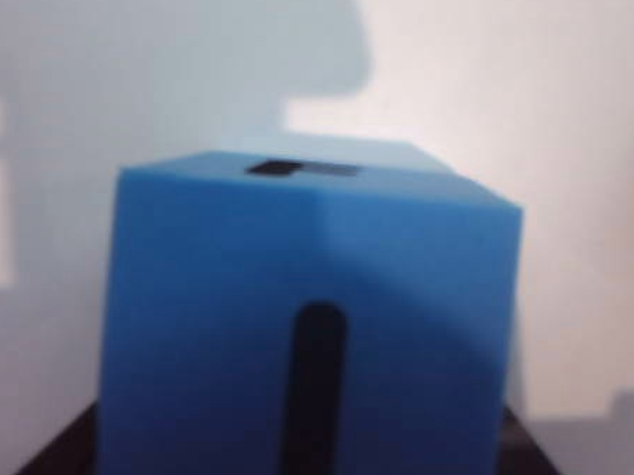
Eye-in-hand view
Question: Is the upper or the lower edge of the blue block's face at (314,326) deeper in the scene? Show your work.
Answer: Normal (right, down, forward): (-0.03, 0.16, -0.99)
Result: Lower

